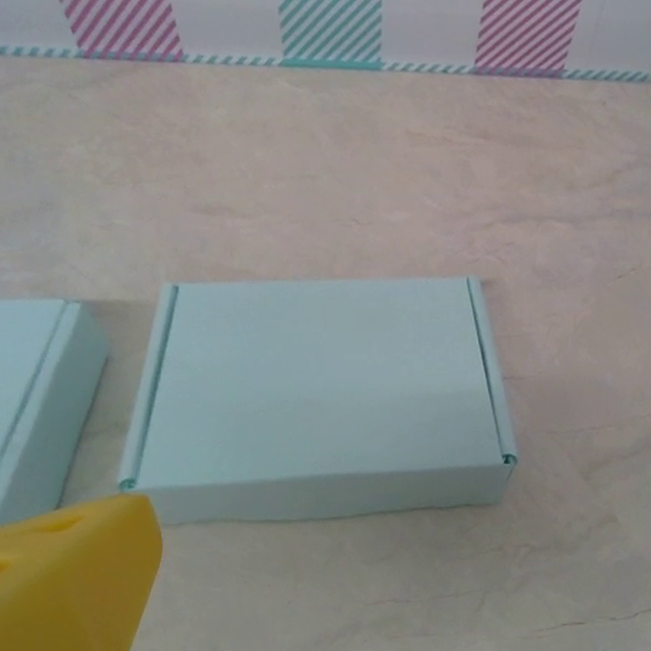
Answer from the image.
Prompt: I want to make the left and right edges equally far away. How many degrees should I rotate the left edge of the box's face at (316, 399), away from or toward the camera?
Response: turn it toward the camera by 5°

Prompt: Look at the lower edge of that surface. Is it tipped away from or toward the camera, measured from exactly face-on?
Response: toward

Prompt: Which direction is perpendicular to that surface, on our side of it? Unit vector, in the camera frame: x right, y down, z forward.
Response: x=-0.05, y=-0.60, z=-0.80

